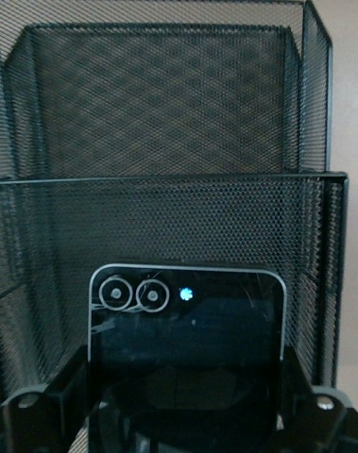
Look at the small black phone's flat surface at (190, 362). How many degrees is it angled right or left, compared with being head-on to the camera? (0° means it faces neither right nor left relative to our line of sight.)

4° left

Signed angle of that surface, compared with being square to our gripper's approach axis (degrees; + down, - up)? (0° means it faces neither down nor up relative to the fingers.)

-4

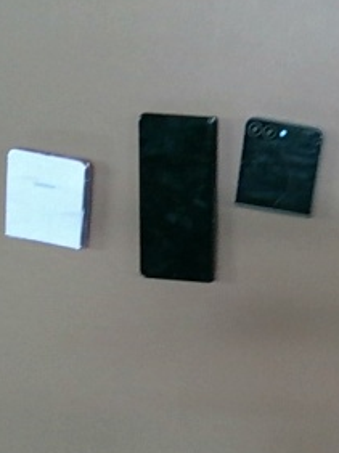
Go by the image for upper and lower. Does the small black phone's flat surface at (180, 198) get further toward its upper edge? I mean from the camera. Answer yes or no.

no

